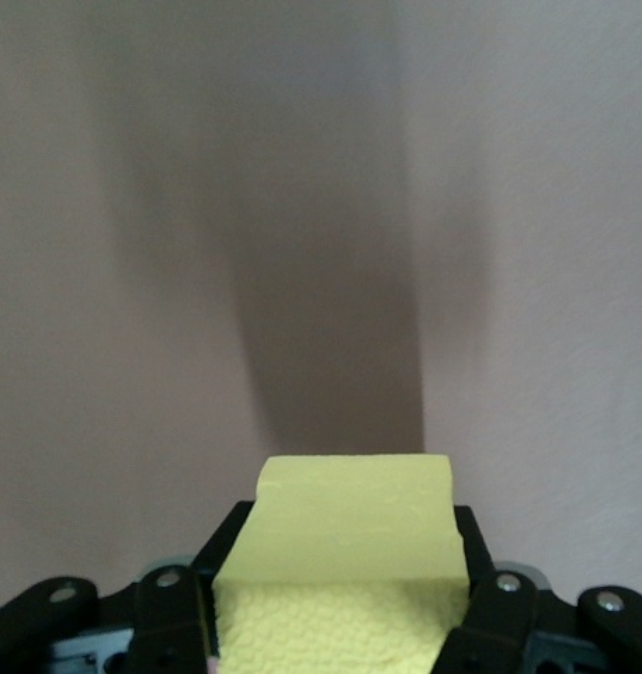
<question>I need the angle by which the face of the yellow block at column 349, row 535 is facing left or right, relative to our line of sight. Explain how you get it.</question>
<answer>Normal (right, down, forward): [-0.03, -0.98, -0.19]
Result: 4° left</answer>
